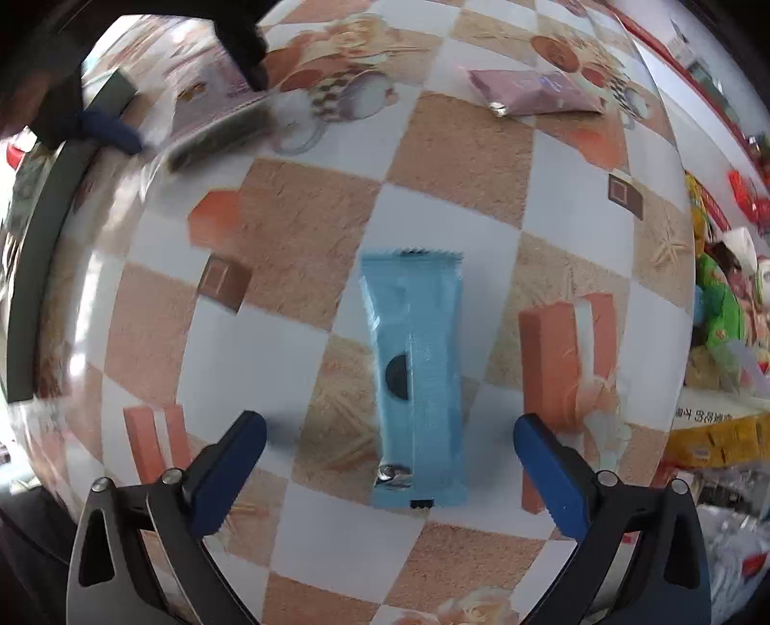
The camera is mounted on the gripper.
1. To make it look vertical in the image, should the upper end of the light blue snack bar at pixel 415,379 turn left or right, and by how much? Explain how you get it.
Ends: upper 403,250; lower 424,507
Result: Turn it 5 deg right.
